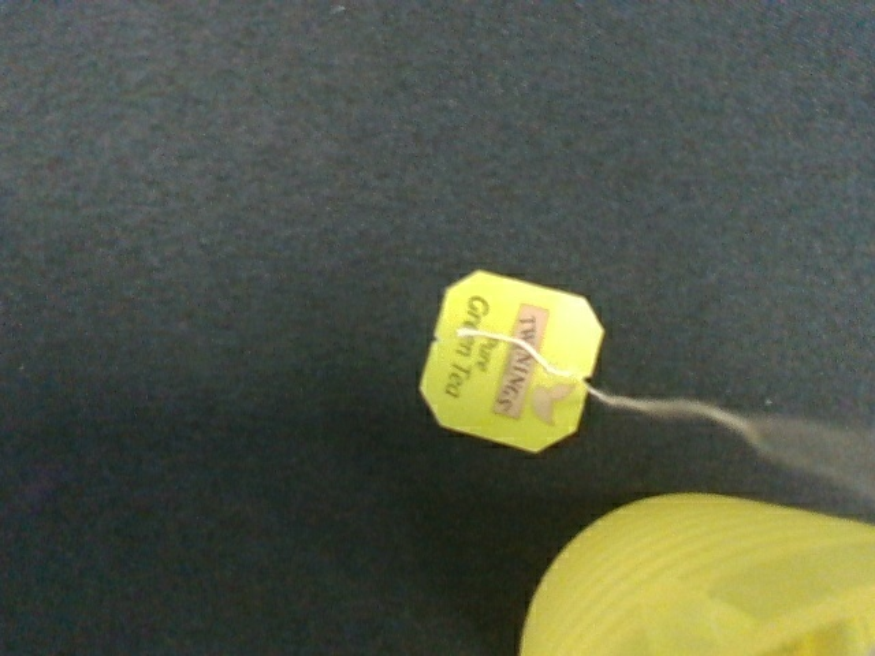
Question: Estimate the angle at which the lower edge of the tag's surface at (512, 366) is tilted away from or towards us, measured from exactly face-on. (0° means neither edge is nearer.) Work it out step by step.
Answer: Normal (right, down, forward): x=-0.02, y=0.01, z=-1.00
Result: 3° away from us

